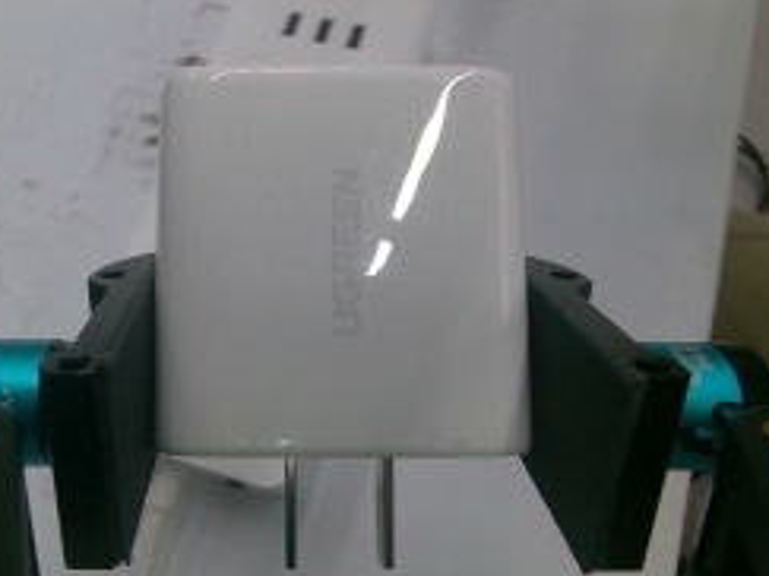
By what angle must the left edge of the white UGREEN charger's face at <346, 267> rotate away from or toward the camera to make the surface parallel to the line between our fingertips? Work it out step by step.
Normal (right, down, forward): (0.13, -0.13, -0.98)
Line between the fingertips: (0.99, 0.00, 0.16)
Result: Turn it 2° toward the camera
